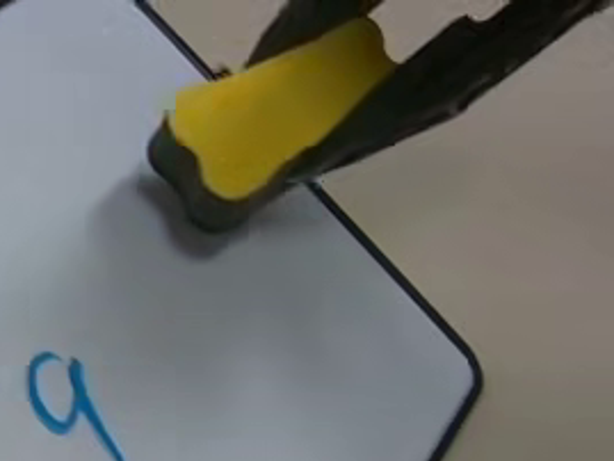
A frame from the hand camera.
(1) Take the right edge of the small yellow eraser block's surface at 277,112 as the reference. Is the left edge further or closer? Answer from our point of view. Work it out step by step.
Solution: Normal (right, down, forward): x=0.41, y=-0.44, z=-0.80
Result: closer
